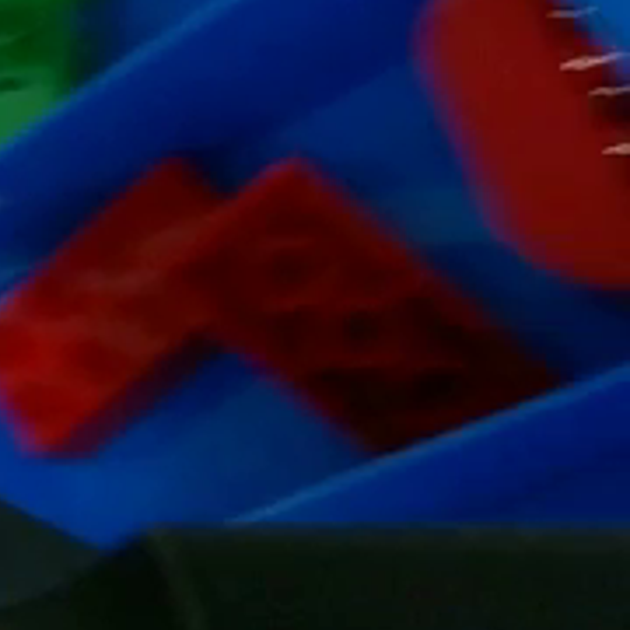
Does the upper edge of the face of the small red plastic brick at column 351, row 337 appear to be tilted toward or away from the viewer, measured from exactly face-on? Toward
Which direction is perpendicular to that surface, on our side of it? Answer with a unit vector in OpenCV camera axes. x=-0.11, y=0.50, z=-0.86
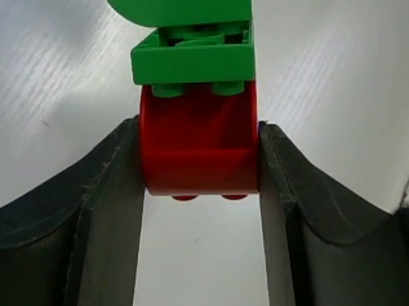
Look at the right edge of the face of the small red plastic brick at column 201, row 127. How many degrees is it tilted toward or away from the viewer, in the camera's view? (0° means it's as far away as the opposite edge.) Toward by 6 degrees
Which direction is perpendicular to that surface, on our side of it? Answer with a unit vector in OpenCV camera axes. x=-0.10, y=-0.05, z=-0.99
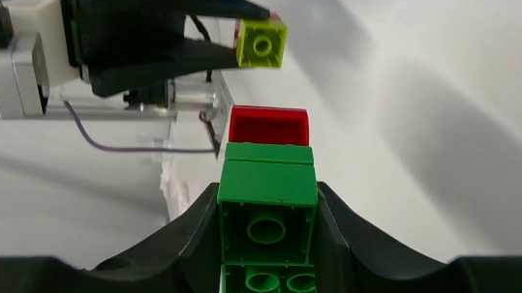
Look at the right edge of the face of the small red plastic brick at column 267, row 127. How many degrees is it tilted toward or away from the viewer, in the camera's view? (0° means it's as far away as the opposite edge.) Away by 2 degrees
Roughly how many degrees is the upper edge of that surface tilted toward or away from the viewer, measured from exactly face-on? Away by 24 degrees
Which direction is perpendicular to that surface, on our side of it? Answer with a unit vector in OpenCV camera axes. x=0.02, y=-0.35, z=-0.94
